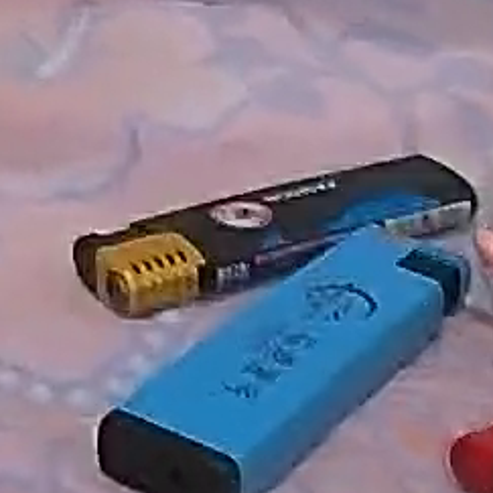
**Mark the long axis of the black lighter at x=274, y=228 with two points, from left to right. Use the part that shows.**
x=84, y=297 and x=468, y=169

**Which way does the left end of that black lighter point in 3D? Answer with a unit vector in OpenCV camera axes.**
[-0.80, 0.28, -0.53]

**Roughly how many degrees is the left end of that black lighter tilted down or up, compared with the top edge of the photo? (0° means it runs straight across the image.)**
down by 18 deg

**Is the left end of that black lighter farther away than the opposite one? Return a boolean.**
false

